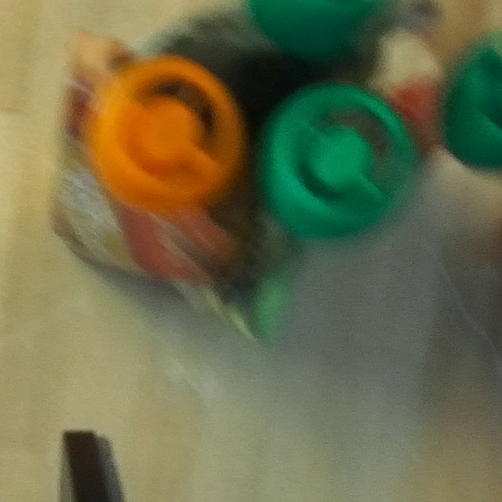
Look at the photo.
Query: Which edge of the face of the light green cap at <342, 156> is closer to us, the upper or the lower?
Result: the lower edge
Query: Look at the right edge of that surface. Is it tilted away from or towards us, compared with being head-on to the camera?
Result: away from us
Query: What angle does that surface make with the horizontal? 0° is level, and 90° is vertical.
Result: 7 degrees
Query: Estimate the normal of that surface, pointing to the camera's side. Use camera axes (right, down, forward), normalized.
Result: x=0.16, y=-0.13, z=-0.98
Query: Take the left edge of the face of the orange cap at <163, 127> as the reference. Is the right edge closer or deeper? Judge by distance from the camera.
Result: deeper
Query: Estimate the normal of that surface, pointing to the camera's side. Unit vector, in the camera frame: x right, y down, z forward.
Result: x=0.25, y=-0.01, z=-0.97
